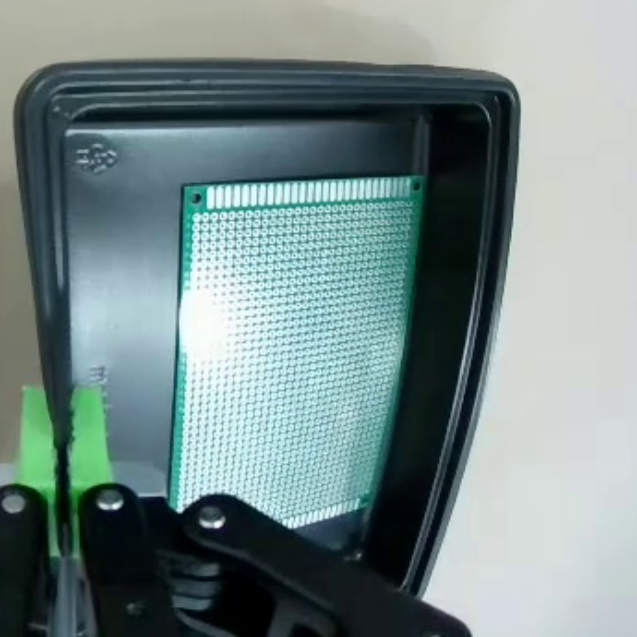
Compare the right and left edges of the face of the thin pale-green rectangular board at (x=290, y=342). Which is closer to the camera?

the left edge

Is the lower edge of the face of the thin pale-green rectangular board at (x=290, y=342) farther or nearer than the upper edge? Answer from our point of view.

farther

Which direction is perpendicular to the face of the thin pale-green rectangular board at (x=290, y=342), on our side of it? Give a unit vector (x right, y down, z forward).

(0.44, 0.36, -0.82)

